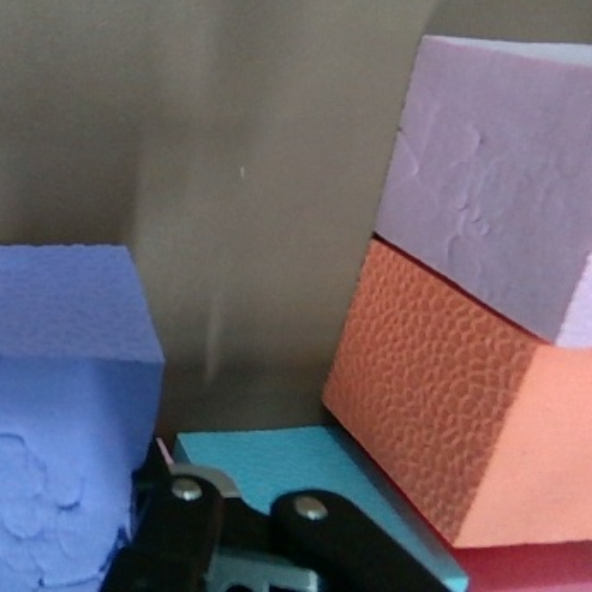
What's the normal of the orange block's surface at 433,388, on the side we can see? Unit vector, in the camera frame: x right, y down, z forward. (-0.83, 0.02, -0.56)
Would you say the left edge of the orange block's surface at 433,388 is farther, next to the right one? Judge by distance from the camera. yes
